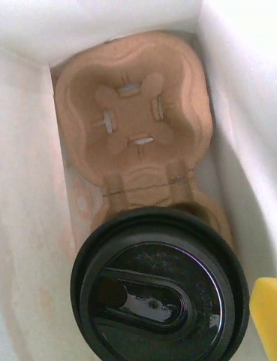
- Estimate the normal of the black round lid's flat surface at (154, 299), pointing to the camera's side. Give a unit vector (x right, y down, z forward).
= (-0.08, 0.10, -0.99)
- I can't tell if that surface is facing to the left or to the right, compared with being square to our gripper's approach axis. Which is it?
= Left
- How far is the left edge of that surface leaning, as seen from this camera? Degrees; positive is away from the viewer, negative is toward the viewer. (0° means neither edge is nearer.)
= 3
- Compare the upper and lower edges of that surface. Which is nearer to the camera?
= Upper
